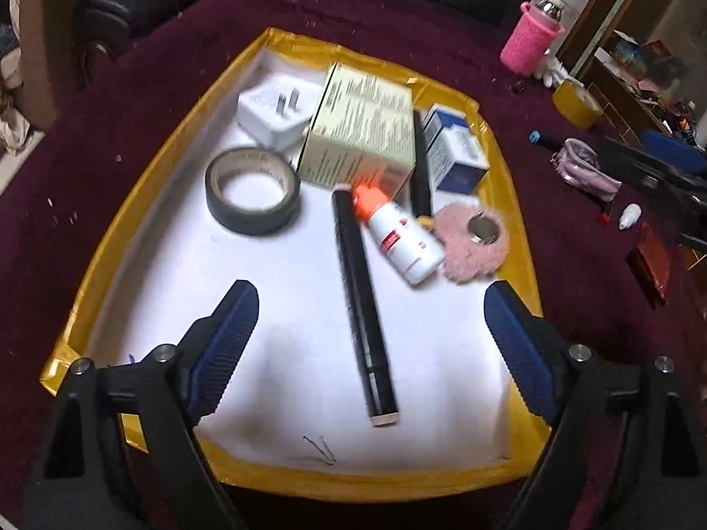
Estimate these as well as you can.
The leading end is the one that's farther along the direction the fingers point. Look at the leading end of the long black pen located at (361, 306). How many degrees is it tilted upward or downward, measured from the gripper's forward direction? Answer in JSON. {"direction": "up", "degrees": 37}
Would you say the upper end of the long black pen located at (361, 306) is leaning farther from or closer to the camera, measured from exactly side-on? Farther.
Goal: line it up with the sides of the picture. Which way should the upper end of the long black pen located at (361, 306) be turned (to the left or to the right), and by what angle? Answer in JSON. {"turn": "right", "degrees": 10}
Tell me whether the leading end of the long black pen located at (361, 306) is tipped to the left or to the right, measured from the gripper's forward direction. Left.
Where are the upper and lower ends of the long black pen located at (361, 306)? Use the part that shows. (341, 185) and (385, 425)
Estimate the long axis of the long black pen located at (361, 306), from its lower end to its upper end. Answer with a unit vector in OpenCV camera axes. x=-0.15, y=-0.89, z=0.44
